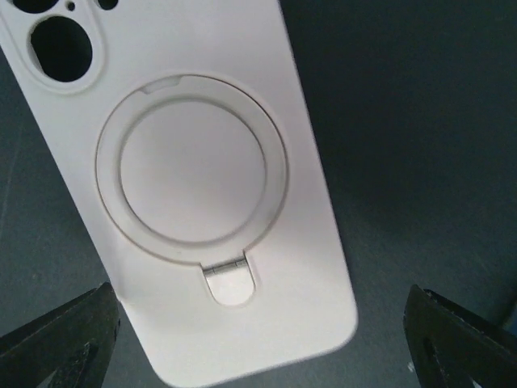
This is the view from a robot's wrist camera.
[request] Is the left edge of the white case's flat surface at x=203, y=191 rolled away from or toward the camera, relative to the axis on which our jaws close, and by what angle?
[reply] 4 degrees toward
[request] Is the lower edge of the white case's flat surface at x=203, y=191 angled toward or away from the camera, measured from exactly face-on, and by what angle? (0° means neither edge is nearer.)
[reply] 14 degrees away
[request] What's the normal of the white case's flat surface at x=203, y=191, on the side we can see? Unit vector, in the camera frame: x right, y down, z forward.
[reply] x=0.06, y=0.25, z=-0.97
